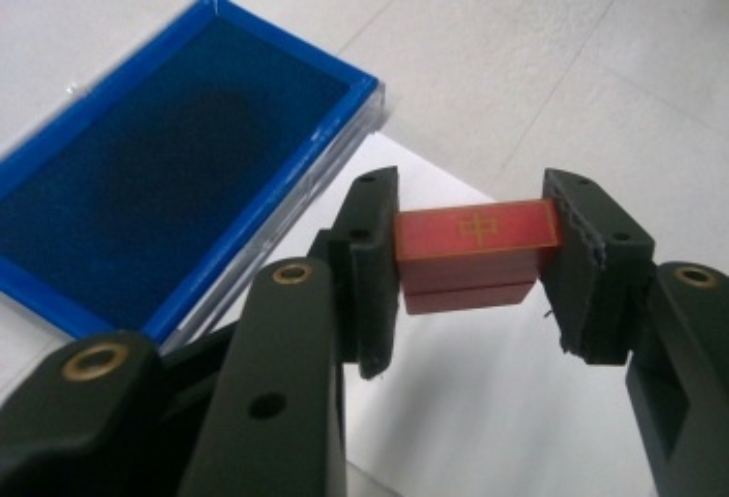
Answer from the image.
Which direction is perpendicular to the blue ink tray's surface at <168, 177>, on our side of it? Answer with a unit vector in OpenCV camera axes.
(-0.04, -0.39, -0.92)
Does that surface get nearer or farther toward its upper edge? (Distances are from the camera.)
Farther
